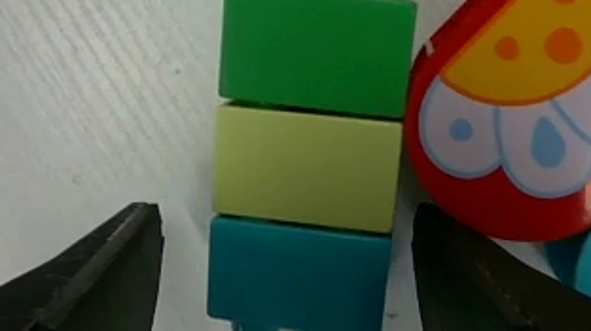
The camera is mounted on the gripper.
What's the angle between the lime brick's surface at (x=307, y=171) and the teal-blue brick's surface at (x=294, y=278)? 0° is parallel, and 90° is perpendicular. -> 2°
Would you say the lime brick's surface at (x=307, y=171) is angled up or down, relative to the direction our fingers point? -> up
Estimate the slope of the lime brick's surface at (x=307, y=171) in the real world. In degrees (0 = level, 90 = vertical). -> 1°
